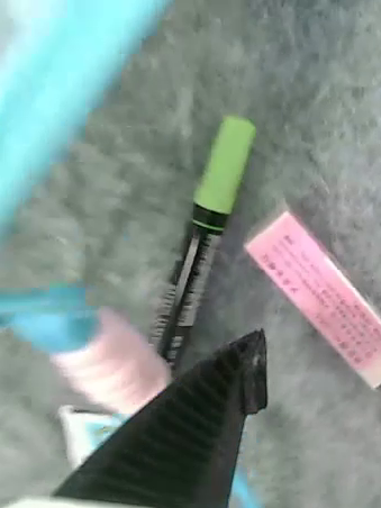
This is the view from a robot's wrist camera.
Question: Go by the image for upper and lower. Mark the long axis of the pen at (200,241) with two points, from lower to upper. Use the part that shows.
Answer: (160,365) and (240,117)

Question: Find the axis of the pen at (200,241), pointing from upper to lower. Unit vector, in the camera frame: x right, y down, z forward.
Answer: (-0.30, 0.94, 0.18)

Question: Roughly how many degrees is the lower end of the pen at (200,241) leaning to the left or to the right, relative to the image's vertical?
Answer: 18 degrees to the left

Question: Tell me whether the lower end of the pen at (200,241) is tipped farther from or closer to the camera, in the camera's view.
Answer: farther from the camera

